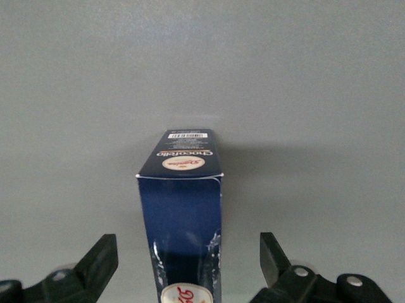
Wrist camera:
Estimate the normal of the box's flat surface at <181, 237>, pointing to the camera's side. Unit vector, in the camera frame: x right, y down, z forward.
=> x=-0.05, y=0.31, z=-0.95
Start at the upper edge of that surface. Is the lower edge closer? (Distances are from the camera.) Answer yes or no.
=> No
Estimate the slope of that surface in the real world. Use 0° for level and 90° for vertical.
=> 3°
